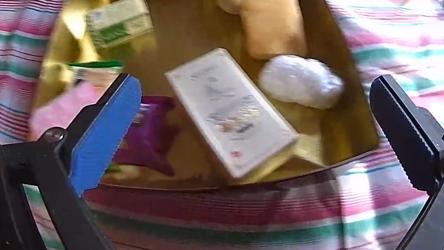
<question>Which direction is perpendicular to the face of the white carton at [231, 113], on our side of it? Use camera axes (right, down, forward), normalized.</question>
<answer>x=-0.04, y=-0.39, z=-0.92</answer>
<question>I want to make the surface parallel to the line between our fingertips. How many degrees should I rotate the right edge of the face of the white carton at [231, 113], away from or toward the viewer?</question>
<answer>Turn it toward the viewer by 2 deg.</answer>
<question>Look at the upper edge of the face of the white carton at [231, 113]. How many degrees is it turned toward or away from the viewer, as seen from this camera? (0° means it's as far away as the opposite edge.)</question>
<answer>Away from the viewer by 25 deg.</answer>
